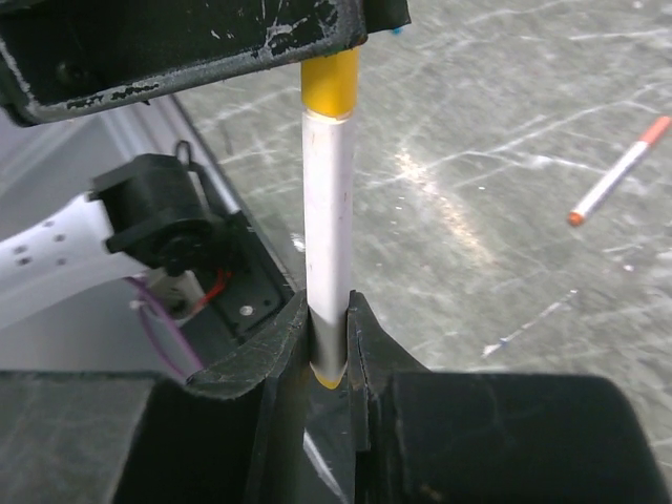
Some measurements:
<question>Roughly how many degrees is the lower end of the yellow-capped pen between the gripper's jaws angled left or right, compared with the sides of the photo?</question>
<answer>0 degrees.</answer>
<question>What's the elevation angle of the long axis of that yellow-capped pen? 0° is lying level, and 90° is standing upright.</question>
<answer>41 degrees.</answer>
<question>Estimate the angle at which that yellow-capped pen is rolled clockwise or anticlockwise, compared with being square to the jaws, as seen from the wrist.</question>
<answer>1 degree clockwise.</answer>
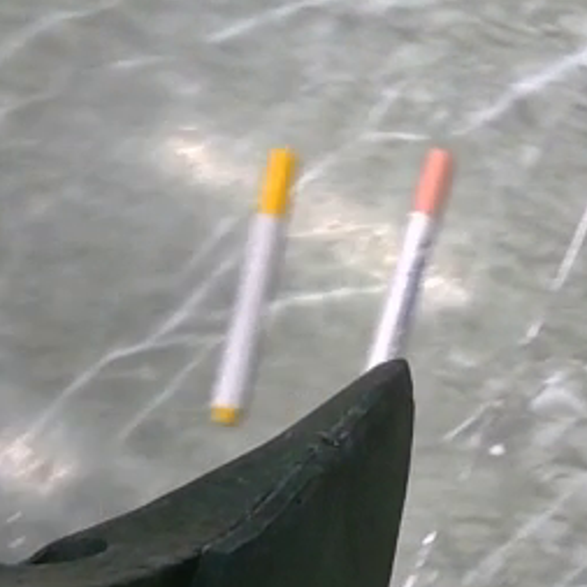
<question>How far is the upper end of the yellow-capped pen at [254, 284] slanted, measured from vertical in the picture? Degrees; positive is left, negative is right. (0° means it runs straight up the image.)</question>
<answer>-12</answer>
